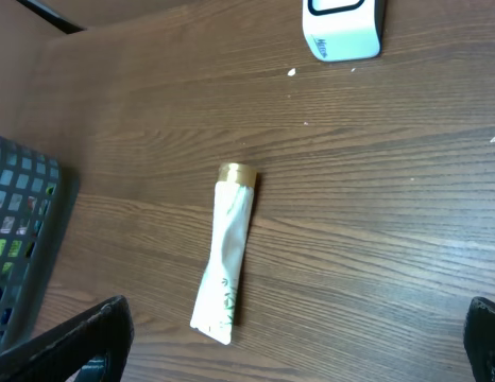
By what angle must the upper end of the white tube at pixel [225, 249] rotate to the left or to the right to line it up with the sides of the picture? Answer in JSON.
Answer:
{"turn": "left", "degrees": 10}
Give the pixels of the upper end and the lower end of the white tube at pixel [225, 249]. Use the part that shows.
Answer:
[240, 164] and [208, 342]
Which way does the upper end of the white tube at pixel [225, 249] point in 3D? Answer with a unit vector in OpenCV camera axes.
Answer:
x=0.17, y=-0.98, z=0.07
